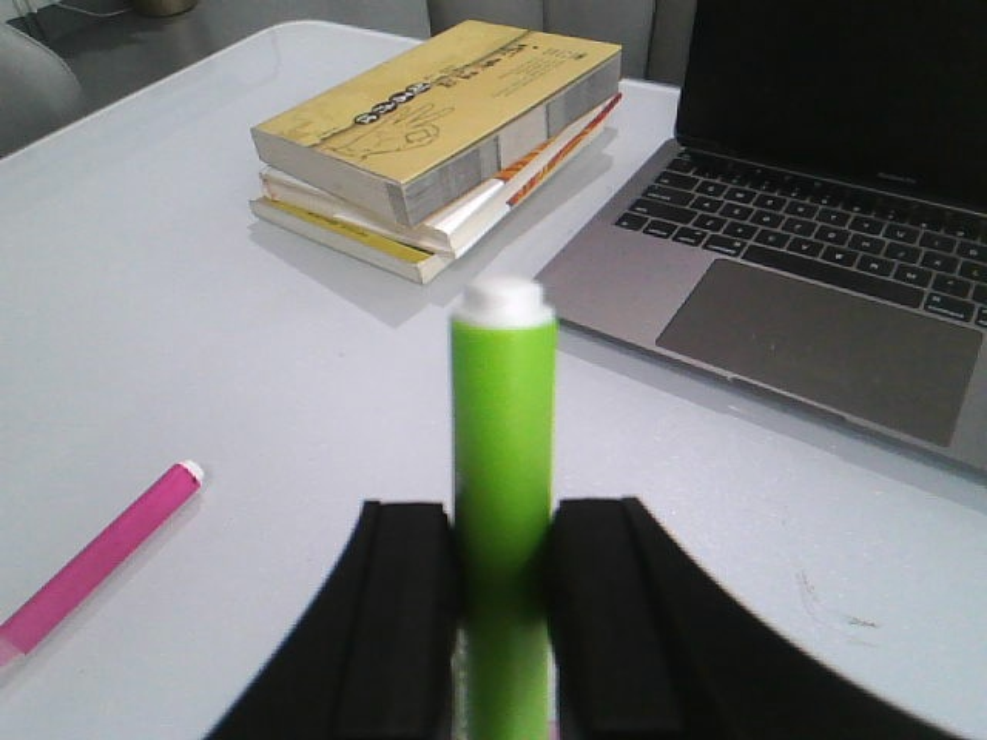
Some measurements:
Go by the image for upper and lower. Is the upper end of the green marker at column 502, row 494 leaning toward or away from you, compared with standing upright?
Away
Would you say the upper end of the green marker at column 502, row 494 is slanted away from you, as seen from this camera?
No
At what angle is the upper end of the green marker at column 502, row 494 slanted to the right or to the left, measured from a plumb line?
8 degrees right
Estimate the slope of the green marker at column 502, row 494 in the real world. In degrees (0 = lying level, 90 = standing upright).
64 degrees
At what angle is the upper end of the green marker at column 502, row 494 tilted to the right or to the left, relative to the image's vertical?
0 degrees
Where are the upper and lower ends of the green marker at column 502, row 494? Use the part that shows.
column 502, row 278 and column 503, row 739
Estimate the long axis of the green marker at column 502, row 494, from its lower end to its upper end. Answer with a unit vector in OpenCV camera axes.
(-0.01, -0.94, -0.33)
